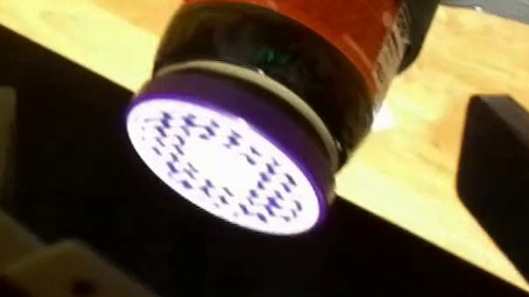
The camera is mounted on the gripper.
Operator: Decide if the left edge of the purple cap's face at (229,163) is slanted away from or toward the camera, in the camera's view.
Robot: Away.
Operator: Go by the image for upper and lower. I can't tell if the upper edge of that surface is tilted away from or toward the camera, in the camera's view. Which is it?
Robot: Toward.
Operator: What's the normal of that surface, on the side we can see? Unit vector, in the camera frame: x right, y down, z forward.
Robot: (-0.43, 0.76, -0.49)
